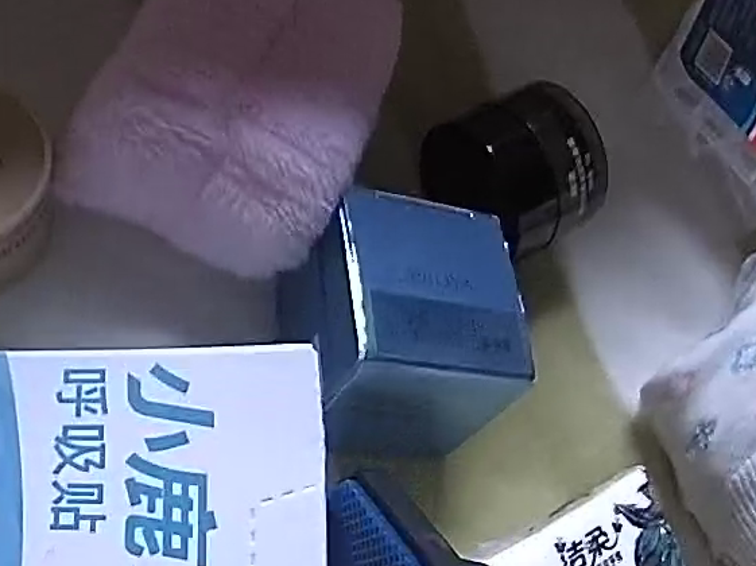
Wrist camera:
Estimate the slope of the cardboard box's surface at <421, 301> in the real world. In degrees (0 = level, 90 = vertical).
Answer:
8°
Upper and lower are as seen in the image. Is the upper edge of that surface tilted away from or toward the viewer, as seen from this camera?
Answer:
Away
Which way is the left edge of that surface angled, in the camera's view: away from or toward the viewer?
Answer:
Toward
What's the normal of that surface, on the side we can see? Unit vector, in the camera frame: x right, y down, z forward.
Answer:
(0.42, -0.49, -0.76)
